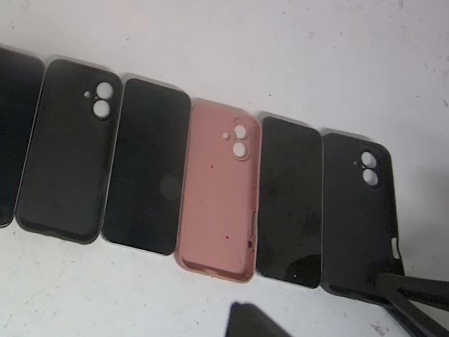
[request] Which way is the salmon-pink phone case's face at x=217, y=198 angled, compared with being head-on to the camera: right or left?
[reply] Right.
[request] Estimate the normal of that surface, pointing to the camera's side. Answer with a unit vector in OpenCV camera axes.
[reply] [0.58, -0.15, -0.80]
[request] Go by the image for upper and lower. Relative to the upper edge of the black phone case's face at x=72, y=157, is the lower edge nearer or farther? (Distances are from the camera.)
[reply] Nearer.
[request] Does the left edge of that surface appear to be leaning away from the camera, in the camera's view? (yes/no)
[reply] No.
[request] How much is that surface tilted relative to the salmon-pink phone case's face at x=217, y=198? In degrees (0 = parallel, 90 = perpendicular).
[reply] 1°.
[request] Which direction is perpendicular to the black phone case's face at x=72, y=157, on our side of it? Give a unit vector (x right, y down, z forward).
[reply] [0.57, -0.15, -0.81]
